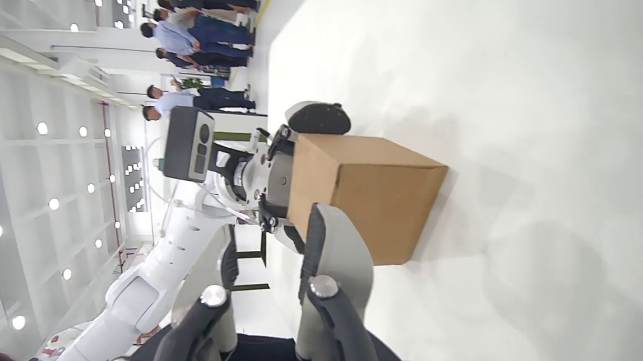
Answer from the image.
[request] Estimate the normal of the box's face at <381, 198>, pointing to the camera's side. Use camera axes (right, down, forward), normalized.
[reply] (0.30, 0.38, -0.88)
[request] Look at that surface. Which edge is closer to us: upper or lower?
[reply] The upper edge.
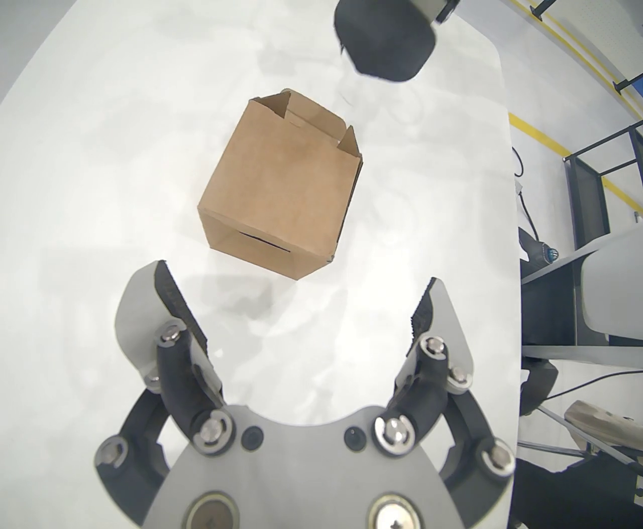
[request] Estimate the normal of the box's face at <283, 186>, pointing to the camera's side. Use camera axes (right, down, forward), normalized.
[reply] (0.36, -0.20, -0.91)
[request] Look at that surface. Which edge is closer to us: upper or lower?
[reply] The lower edge.
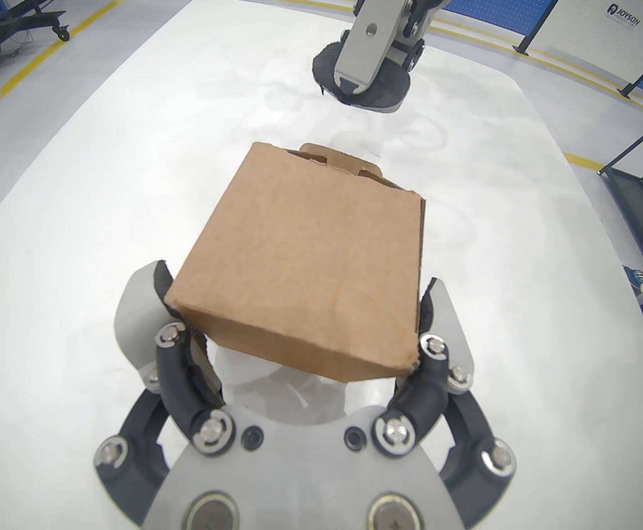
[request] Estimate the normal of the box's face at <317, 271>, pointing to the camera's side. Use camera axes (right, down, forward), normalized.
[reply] (0.15, -0.45, -0.88)
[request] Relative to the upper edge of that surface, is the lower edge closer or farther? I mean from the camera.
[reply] Closer.
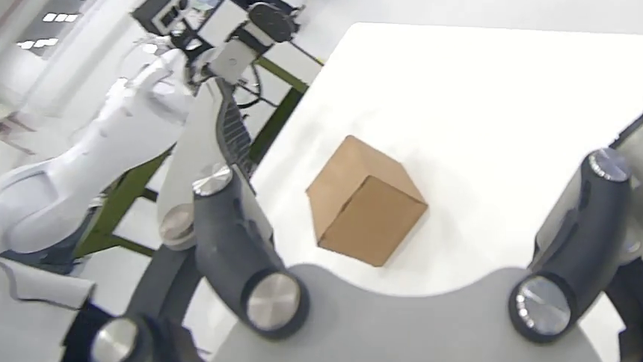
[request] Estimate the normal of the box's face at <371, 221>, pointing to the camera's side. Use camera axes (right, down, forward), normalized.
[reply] (0.11, 0.54, -0.83)
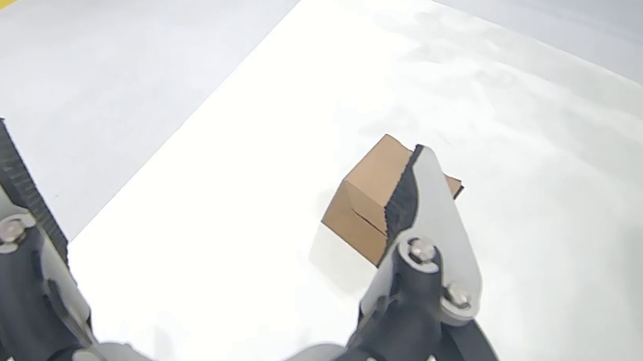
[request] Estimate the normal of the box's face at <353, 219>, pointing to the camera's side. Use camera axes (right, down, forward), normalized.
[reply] (-0.55, 0.58, -0.60)
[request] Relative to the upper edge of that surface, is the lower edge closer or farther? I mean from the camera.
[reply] Farther.
